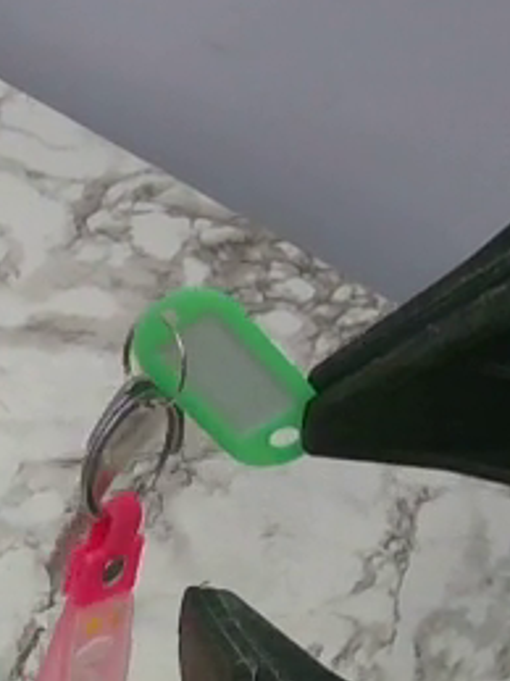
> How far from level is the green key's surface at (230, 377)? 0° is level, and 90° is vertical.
75°
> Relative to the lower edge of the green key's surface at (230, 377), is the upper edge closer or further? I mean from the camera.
closer
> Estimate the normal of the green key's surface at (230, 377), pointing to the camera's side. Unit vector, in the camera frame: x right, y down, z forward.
x=0.28, y=0.43, z=-0.86
